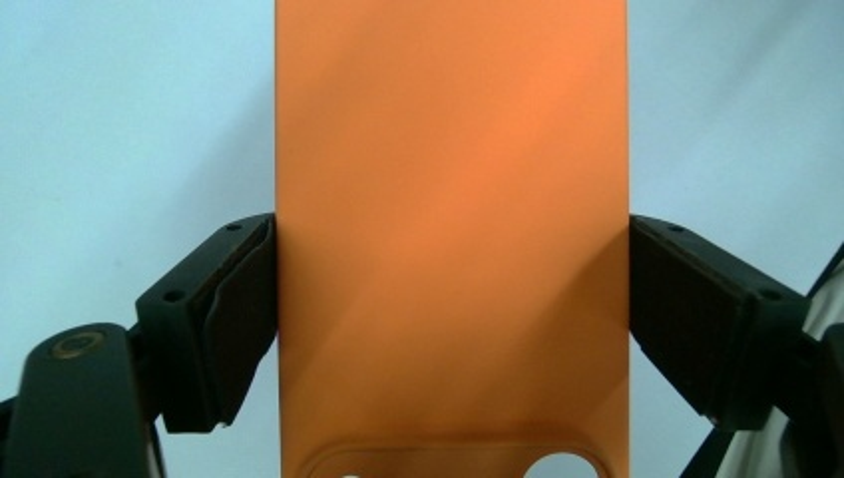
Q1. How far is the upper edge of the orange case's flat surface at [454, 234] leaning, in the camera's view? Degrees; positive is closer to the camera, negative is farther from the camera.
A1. 0

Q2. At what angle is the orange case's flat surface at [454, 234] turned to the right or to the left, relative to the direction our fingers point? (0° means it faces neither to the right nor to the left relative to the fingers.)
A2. To the right by 3°.

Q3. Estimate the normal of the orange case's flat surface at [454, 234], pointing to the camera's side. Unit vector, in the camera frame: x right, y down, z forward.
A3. (0.04, 0.02, -1.00)

